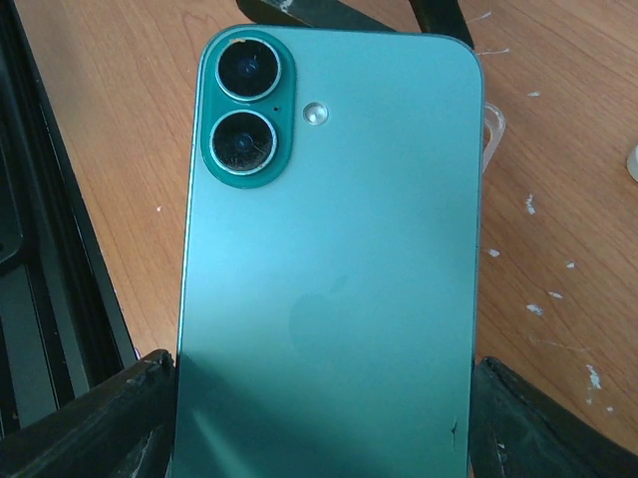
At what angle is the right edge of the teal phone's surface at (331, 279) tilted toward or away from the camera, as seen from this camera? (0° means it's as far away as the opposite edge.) Away from the camera by 2 deg.
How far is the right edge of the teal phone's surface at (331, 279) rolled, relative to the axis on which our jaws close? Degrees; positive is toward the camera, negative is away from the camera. -1
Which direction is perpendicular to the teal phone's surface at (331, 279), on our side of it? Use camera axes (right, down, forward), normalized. x=0.00, y=-0.06, z=-1.00
